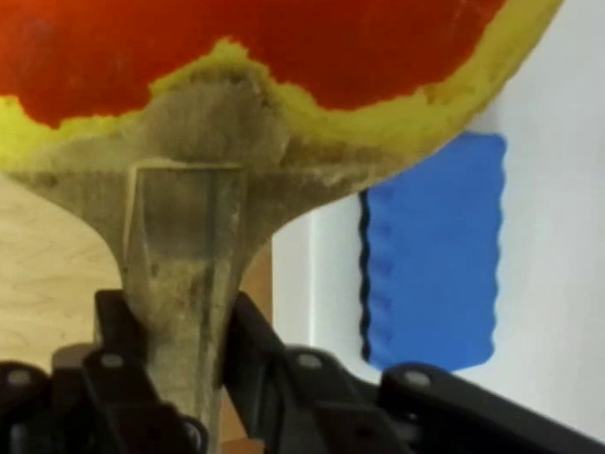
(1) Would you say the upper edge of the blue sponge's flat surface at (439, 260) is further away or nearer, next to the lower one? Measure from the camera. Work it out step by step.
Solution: Normal (right, down, forward): x=0.46, y=0.26, z=-0.85
Result: nearer
